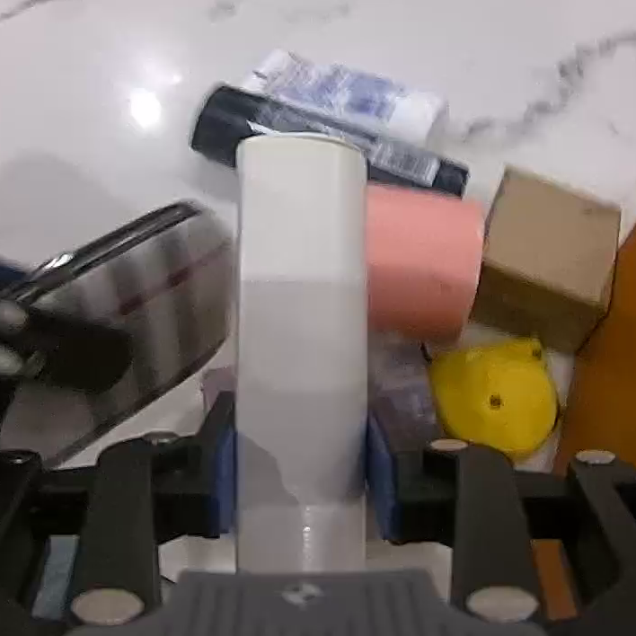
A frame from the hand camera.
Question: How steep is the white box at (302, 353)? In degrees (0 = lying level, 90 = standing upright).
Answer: 23 degrees

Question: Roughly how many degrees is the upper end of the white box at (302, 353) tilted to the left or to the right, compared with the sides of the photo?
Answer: 0 degrees

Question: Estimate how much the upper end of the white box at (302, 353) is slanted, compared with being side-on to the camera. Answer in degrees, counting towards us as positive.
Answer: -4

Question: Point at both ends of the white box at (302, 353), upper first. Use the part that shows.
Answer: (301, 132) and (303, 573)

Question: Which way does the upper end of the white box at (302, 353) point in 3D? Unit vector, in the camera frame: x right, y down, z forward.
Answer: [-0.01, -0.99, 0.11]

